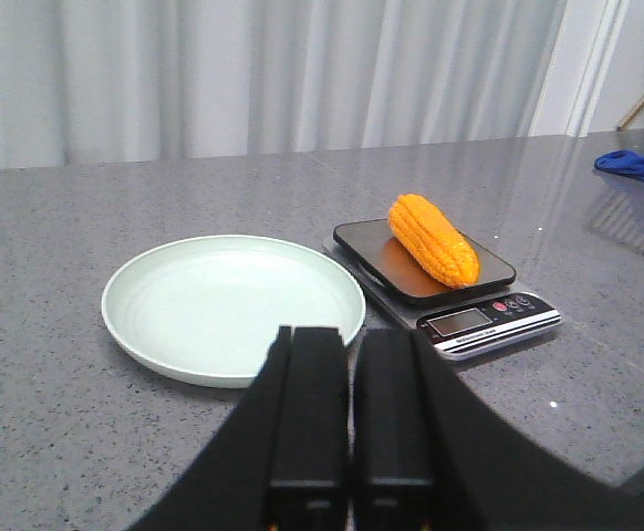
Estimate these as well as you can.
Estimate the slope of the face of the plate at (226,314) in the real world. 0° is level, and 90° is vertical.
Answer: 2°.
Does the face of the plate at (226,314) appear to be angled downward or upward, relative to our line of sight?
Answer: Upward.
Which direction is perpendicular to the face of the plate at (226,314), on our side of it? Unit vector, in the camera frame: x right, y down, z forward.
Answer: (0.12, -0.86, -0.49)
